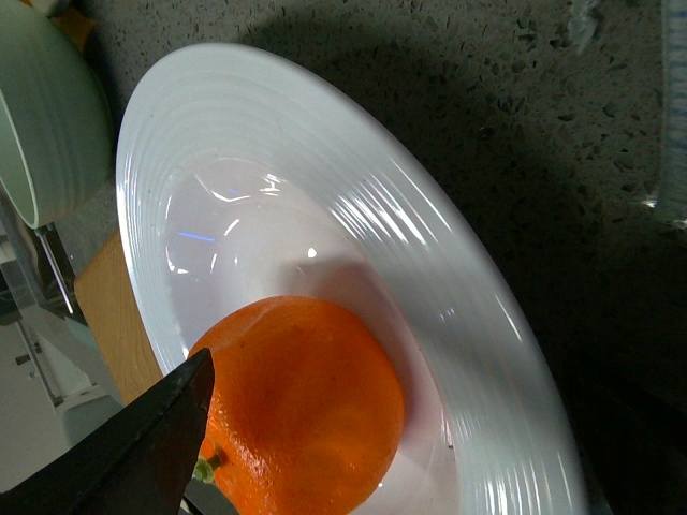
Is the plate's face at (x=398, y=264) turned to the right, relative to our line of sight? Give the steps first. Normal (right, down, forward): (-0.73, 0.35, -0.58)
Result: No
